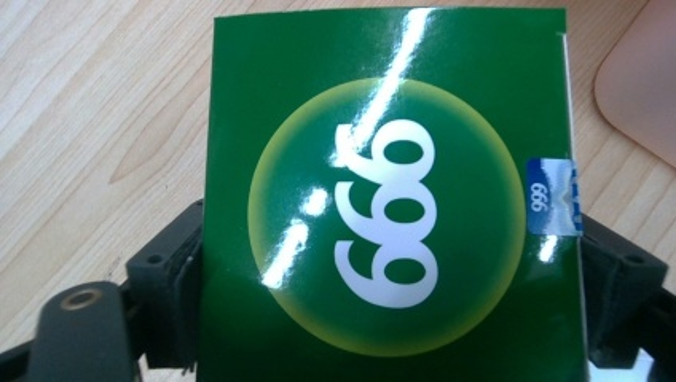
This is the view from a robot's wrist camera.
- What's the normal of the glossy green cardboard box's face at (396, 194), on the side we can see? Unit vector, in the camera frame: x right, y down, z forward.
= x=-0.08, y=-0.08, z=-0.99
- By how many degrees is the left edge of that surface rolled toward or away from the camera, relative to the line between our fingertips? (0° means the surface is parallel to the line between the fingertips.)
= Away by 4°.
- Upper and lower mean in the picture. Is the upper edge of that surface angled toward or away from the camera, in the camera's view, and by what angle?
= Away by 4°.
